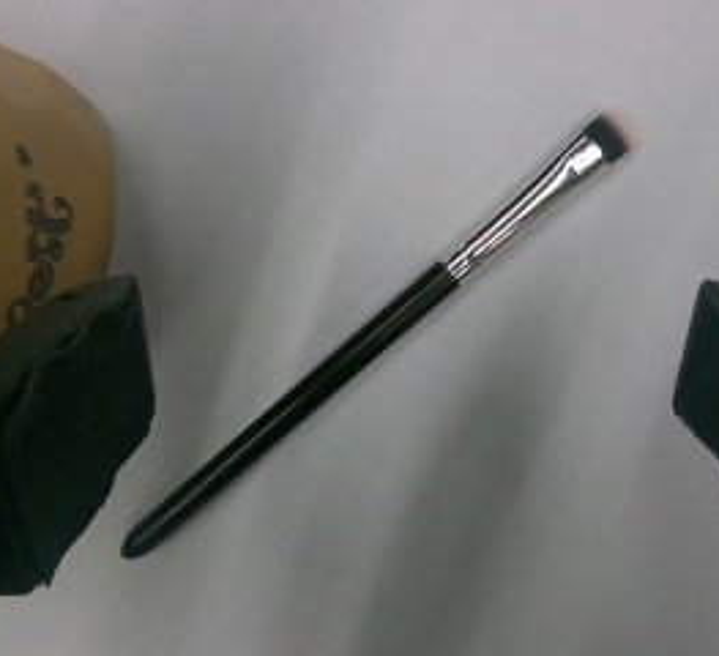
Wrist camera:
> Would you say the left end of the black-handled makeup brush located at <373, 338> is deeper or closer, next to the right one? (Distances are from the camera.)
Deeper
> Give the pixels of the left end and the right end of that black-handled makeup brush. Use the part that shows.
<122, 554> and <621, 125>
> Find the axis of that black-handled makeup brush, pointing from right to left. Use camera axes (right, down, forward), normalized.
[-0.75, 0.65, 0.12]
